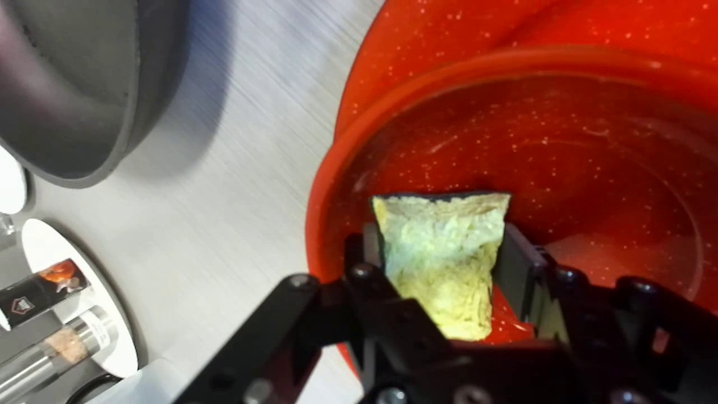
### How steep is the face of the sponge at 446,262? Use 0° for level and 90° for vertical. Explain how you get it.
Normal (right, down, forward): [0.02, 0.12, -0.99]
Up: [-0.53, 0.40, -0.74]
Result: 39°

